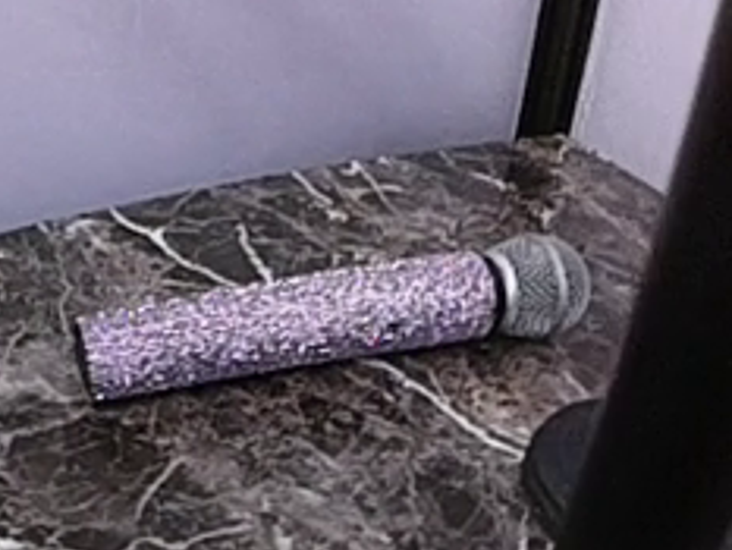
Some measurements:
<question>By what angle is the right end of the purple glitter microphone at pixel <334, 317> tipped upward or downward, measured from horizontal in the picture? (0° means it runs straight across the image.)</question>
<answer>10 degrees upward</answer>
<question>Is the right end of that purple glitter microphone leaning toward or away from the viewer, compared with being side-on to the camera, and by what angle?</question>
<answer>23 degrees away from the viewer</answer>
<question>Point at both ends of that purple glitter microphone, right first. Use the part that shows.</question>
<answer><589, 279> and <80, 366></answer>
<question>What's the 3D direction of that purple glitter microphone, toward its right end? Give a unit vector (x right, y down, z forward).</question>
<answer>(0.90, -0.15, 0.41)</answer>
